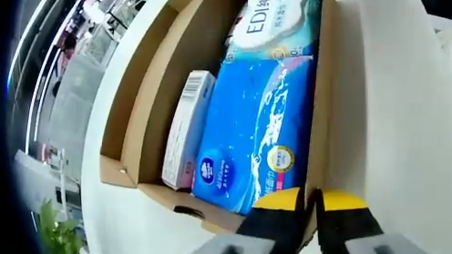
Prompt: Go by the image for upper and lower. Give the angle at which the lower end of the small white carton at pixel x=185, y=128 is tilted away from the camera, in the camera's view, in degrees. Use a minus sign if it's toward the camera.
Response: -6

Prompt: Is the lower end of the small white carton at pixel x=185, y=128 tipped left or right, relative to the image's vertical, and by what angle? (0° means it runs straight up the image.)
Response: 13° left

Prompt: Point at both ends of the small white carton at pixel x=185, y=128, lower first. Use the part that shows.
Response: x=175, y=189 and x=203, y=70

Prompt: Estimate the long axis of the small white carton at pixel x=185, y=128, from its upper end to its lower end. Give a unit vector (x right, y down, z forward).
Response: (-0.22, 0.96, -0.16)

